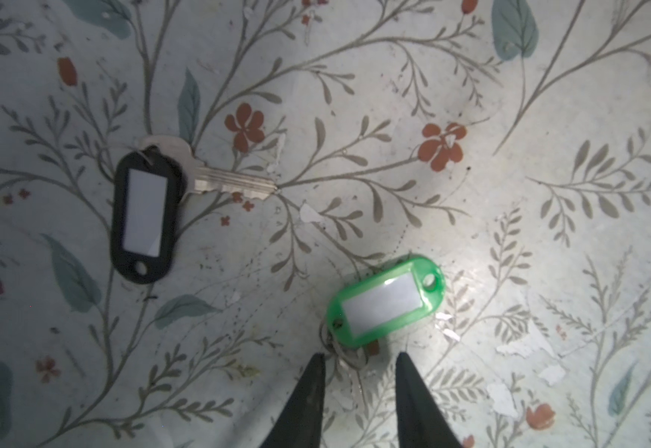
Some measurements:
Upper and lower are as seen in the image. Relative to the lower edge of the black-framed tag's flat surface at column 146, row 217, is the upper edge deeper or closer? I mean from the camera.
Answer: closer
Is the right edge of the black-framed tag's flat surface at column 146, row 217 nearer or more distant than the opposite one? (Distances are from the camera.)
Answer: nearer
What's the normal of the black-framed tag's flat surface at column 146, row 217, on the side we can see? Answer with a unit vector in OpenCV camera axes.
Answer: x=-0.11, y=0.18, z=-0.98
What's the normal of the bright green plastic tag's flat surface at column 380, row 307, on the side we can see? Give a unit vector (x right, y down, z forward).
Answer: x=-0.11, y=0.08, z=-0.99
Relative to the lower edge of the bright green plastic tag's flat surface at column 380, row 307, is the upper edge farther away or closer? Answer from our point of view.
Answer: closer
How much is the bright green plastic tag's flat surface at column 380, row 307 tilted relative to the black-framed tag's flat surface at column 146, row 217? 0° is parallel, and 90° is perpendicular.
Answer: 5 degrees
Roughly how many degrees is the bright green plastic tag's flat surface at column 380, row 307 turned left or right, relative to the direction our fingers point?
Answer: 0 degrees
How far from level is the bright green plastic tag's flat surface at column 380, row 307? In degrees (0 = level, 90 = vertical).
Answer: 1 degree
